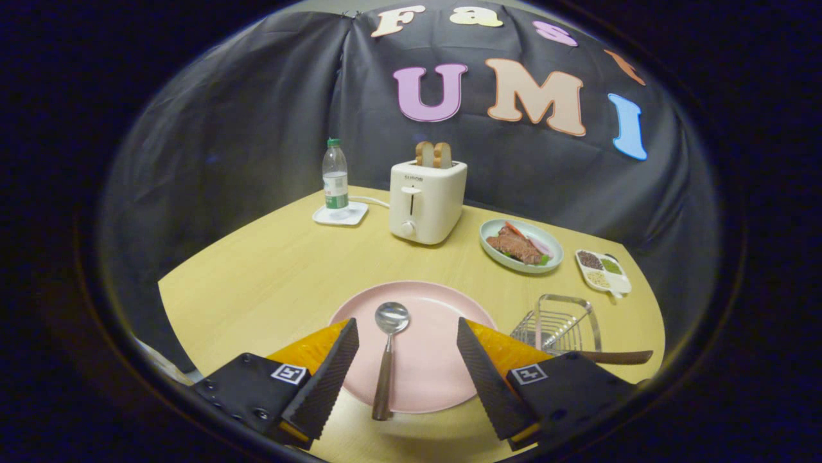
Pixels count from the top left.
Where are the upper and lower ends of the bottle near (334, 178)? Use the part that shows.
(332, 138) and (339, 218)

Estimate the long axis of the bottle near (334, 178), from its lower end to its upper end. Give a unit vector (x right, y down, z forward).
(0.03, -0.88, -0.48)

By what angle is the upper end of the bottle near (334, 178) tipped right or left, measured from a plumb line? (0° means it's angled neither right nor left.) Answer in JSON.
{"direction": "right", "degrees": 1}

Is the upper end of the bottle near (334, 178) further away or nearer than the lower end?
nearer

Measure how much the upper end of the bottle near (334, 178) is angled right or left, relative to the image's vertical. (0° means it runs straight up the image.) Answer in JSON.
{"direction": "left", "degrees": 5}

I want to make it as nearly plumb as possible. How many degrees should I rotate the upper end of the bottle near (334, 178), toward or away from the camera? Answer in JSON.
{"turn": "toward", "degrees": 1}

